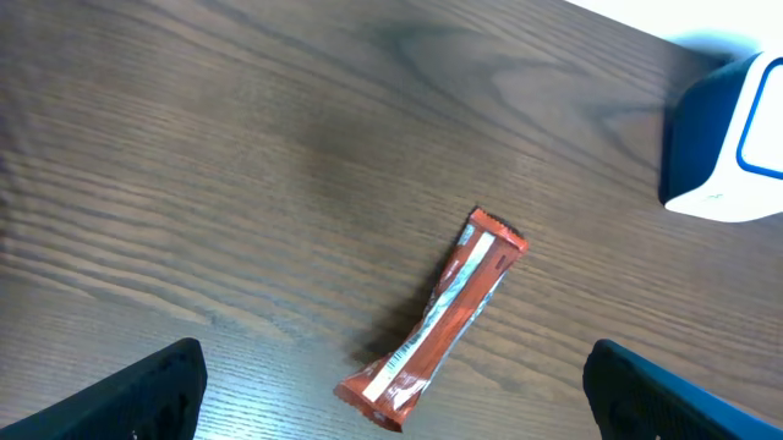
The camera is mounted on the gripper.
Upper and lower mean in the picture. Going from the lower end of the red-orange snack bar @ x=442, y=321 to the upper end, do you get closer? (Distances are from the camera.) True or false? False.
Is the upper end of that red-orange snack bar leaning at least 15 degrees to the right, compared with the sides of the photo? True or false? True.
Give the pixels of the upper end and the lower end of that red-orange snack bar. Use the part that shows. x=504, y=223 and x=374, y=427
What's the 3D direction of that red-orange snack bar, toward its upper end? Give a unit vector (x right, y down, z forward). [0.57, -0.74, 0.36]
